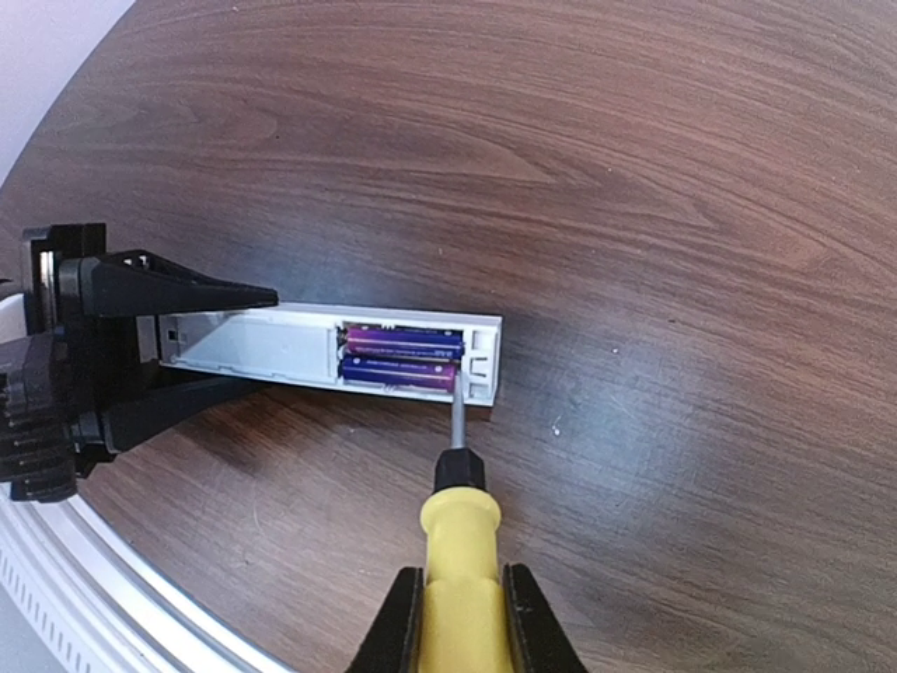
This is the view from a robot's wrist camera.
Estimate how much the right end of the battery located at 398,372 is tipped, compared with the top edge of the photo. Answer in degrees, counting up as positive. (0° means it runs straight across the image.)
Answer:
-6
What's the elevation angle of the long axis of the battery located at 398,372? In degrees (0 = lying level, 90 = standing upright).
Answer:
4°.
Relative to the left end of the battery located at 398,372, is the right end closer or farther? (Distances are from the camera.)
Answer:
Closer.
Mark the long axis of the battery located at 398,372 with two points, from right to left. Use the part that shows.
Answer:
455,378 and 340,366
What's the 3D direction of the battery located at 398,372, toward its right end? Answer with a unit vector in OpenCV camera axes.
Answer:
[0.99, 0.08, -0.15]
